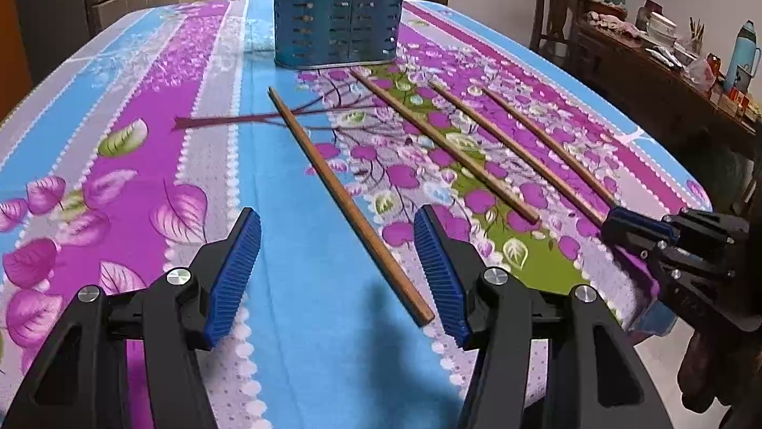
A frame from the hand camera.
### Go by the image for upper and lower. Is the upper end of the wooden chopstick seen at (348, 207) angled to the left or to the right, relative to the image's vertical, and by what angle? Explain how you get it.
Ends: upper (269, 87); lower (429, 322)
Result: 34 degrees left.

